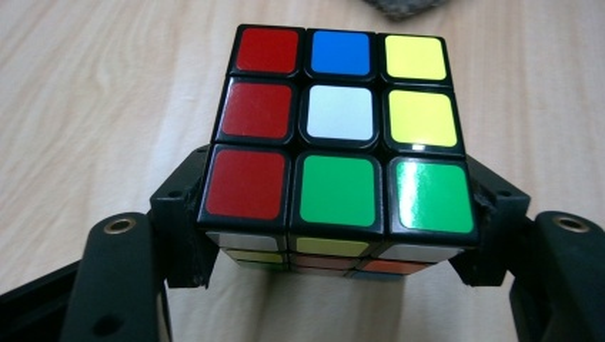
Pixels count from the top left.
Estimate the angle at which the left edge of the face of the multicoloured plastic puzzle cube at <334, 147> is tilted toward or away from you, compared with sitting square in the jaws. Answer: 0°
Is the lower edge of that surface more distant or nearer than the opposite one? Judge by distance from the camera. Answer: Nearer
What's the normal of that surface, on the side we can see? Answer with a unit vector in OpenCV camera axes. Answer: (0.00, -0.42, -0.91)
